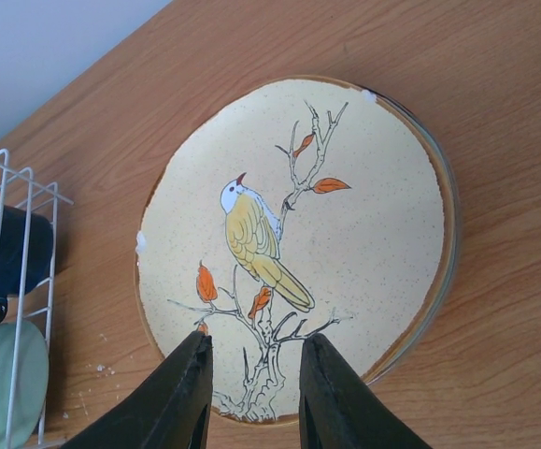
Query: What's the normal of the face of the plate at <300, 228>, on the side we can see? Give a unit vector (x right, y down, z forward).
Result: x=-0.52, y=-0.22, z=-0.83
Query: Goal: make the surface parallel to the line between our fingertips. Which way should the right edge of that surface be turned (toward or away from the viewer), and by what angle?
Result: Turn it away from the viewer by 32°
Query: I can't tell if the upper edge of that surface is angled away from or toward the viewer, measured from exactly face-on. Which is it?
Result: Away from the viewer
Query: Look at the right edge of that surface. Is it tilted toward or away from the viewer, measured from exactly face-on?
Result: Toward the viewer
